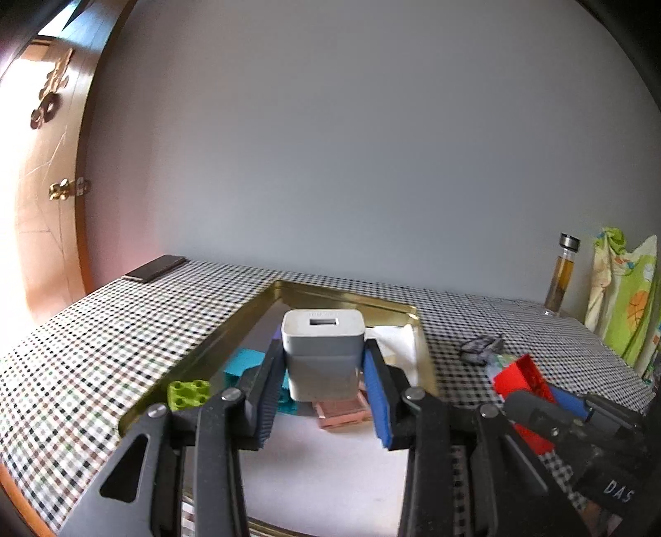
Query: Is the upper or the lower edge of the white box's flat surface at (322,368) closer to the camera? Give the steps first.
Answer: Normal (right, down, forward): (0.04, 0.42, -0.91)
Result: upper
